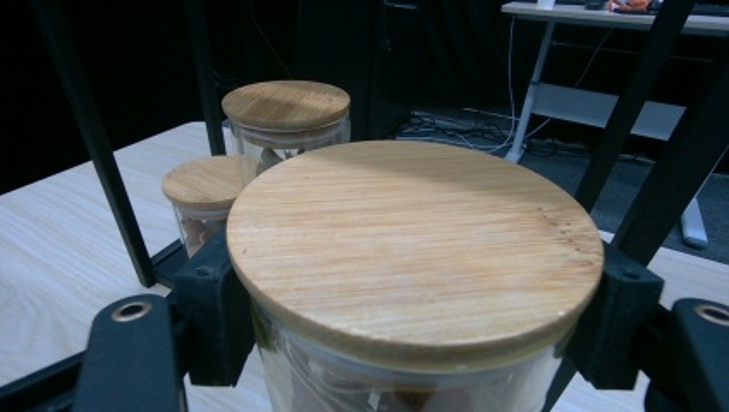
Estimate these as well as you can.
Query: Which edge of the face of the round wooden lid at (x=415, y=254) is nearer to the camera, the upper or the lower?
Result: lower
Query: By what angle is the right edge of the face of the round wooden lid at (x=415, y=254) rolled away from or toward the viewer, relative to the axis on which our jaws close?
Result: away by 1 deg
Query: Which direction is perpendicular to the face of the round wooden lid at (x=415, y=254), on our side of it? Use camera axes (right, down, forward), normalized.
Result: [0.02, -0.84, -0.55]
